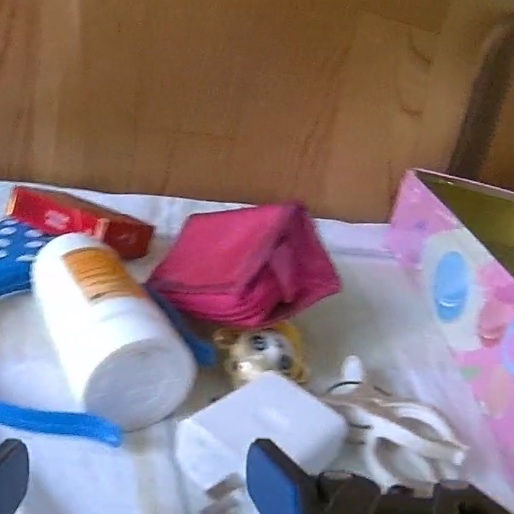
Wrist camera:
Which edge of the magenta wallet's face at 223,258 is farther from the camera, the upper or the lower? The upper edge
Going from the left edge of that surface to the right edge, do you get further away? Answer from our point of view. No
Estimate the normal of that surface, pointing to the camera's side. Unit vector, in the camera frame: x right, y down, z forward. [-0.61, -0.63, -0.49]
